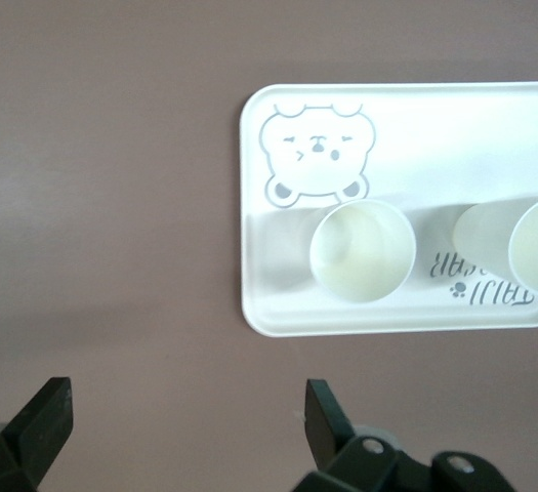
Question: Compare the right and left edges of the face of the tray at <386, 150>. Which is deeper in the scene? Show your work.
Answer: Normal (right, down, forward): (0.18, 0.13, -0.97)
Result: the right edge

